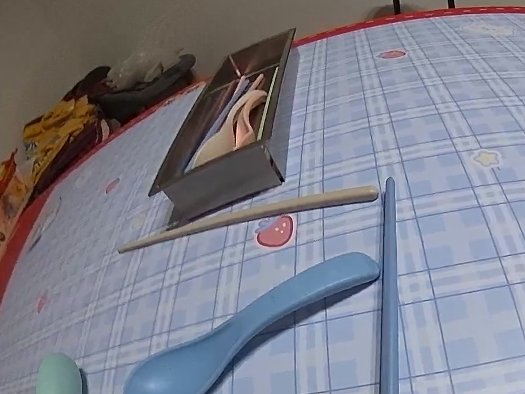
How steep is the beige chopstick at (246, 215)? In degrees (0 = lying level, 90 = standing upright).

1°

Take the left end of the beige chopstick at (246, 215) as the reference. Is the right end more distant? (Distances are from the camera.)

No

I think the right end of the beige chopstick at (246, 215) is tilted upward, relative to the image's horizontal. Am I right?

Yes

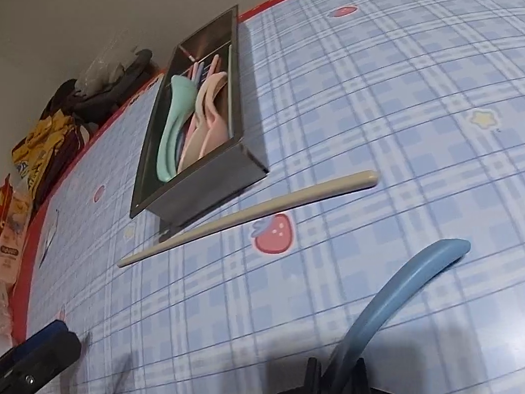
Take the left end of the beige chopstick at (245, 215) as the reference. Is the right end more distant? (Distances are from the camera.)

No

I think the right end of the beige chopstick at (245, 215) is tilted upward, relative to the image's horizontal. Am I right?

Yes

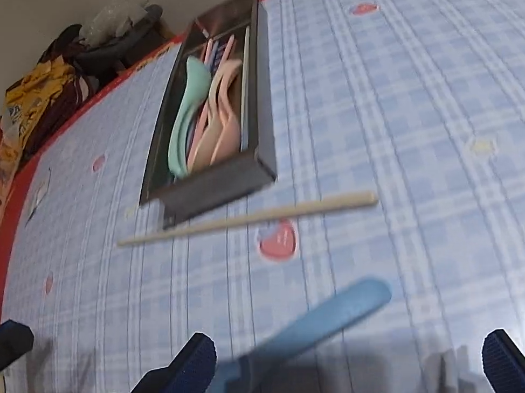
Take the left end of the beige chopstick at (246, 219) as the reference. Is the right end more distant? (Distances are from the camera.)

No

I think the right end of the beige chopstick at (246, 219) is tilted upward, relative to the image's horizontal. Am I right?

Yes

